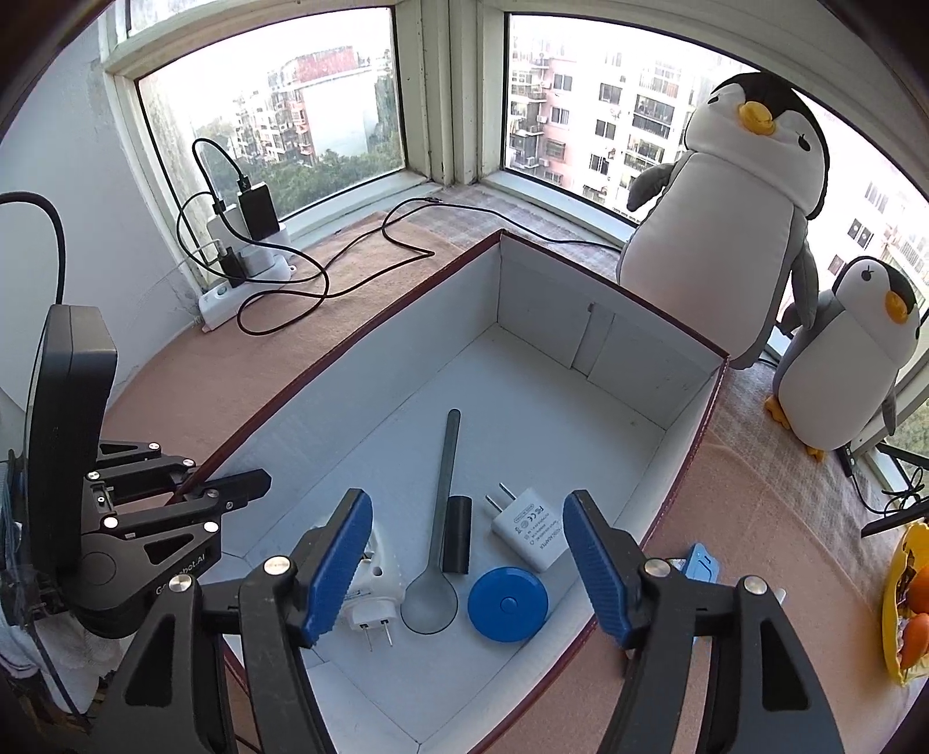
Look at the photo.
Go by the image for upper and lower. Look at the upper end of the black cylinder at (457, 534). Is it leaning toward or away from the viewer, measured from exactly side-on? Away
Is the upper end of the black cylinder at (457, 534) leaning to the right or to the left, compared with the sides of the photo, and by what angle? 4 degrees right
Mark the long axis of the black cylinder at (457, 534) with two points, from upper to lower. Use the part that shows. (460, 495) and (454, 573)
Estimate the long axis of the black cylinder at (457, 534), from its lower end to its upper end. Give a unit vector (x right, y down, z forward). [0.07, -0.83, 0.55]
